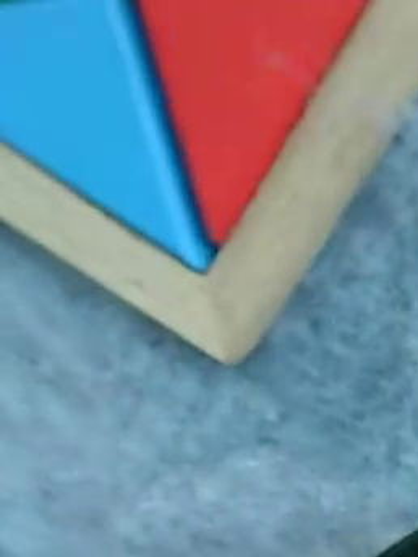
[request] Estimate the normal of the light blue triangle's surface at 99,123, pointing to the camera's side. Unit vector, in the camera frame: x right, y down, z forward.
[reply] x=-0.39, y=0.23, z=-0.89
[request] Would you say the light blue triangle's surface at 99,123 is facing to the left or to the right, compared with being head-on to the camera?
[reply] to the left
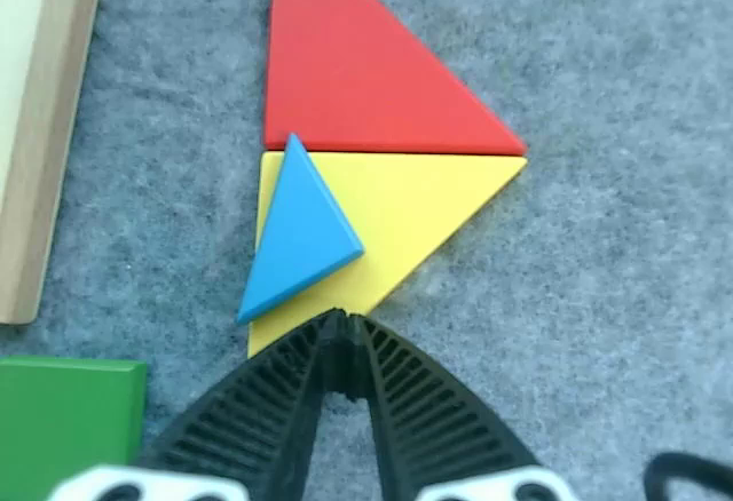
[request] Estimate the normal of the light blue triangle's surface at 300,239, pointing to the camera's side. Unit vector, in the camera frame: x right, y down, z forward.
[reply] x=-0.14, y=-0.14, z=-0.98
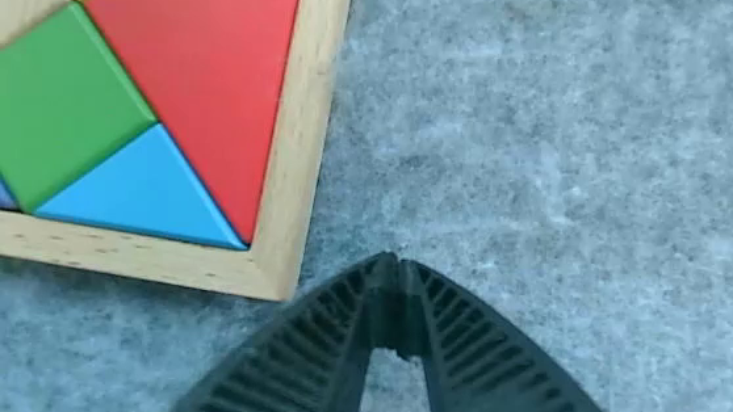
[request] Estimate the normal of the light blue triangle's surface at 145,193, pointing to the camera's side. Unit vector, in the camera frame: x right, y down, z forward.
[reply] x=-0.13, y=-0.04, z=-0.99
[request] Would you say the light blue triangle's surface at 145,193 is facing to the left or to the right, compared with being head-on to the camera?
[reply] to the left
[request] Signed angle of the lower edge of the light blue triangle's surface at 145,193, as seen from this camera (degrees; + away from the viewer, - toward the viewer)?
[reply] -4
